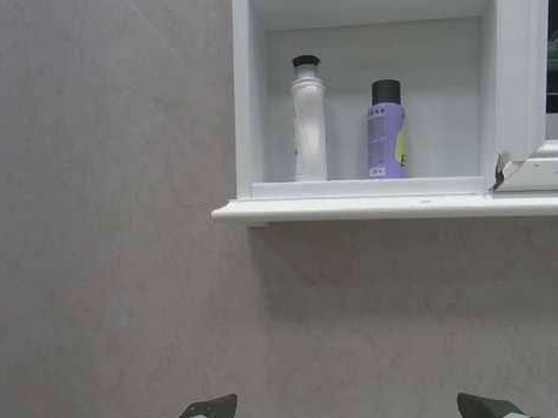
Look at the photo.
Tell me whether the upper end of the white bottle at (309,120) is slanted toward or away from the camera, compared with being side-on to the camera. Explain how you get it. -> Ends: upper (306,55); lower (312,181)
Axis, lower to upper (right, down, forward): (-0.04, -0.99, 0.10)
Result: Away
